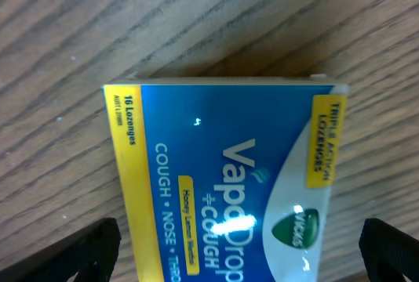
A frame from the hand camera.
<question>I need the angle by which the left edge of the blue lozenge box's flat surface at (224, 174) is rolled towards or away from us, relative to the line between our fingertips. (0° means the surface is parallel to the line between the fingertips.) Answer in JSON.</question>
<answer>{"direction": "none", "degrees": 0}</answer>
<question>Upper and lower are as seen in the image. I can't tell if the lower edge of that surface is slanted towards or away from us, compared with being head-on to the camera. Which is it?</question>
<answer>Away.</answer>
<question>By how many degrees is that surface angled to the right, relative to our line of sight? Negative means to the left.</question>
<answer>-3</answer>
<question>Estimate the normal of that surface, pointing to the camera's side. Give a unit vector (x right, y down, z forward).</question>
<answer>[-0.11, 0.33, -0.94]</answer>
